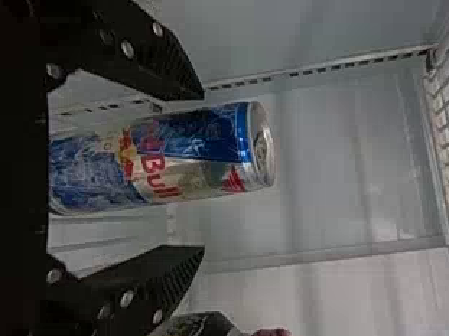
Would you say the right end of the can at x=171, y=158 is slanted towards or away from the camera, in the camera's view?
Towards

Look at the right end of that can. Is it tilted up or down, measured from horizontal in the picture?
Up

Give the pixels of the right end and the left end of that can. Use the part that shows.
x=272, y=140 and x=42, y=182

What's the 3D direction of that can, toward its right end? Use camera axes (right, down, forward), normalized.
[0.92, -0.17, -0.35]

